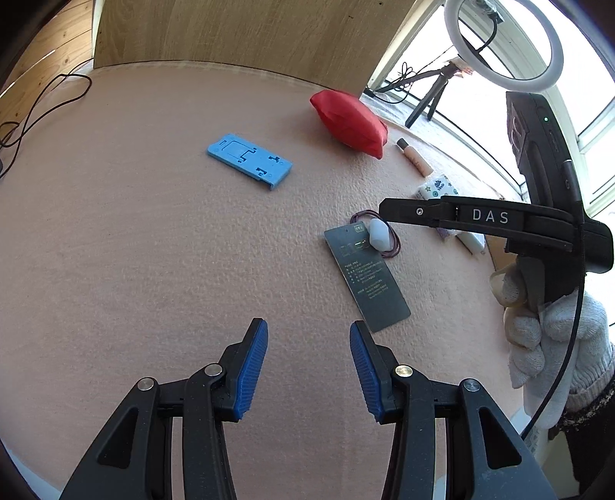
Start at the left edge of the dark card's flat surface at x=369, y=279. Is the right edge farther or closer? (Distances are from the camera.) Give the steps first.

Normal (right, down, forward): [0.33, -0.40, -0.85]
Result: Farther.

